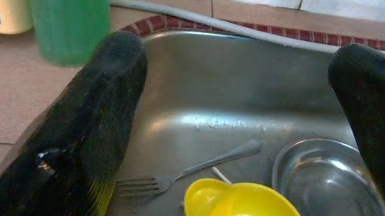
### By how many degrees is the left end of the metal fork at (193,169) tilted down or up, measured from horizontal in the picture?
Down by 21°

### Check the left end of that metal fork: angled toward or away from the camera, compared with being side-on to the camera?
Toward the camera

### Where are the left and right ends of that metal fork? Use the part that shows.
(118,198) and (261,143)

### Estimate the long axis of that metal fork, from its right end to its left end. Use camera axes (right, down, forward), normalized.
[-0.86, 0.20, -0.48]

